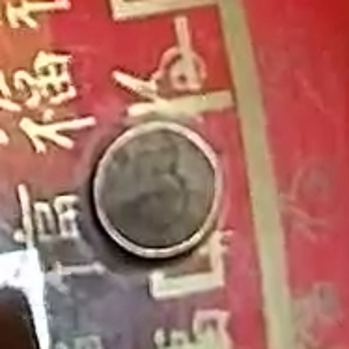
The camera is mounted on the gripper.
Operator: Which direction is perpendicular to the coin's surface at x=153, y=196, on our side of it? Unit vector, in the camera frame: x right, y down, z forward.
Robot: x=0.25, y=-0.17, z=-0.95
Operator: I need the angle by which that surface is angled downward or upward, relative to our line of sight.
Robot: Upward by 9°.
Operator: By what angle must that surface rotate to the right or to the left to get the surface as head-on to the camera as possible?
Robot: Turn it to the left by 14°.
